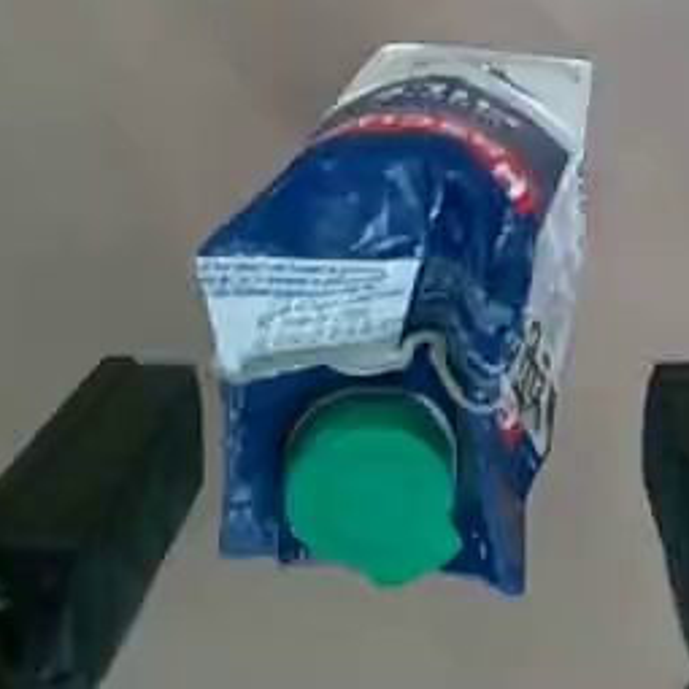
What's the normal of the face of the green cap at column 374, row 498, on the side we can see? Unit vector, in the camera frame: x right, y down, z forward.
(-0.11, 0.49, -0.86)
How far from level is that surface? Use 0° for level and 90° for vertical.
7 deg.
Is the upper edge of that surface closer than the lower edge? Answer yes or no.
Yes.
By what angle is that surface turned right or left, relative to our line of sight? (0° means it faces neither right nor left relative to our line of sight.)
6 deg left.
